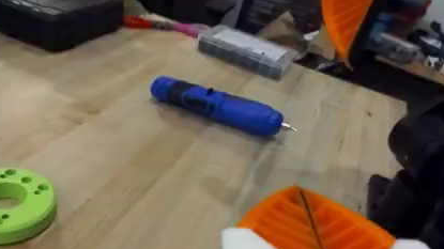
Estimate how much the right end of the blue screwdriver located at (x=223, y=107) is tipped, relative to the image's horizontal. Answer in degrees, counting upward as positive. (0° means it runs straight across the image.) -19
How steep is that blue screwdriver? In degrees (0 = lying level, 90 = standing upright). 1°
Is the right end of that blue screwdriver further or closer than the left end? closer
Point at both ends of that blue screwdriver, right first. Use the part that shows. (x=294, y=132) and (x=152, y=83)
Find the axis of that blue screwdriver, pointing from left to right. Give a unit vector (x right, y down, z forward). (0.93, 0.33, -0.18)
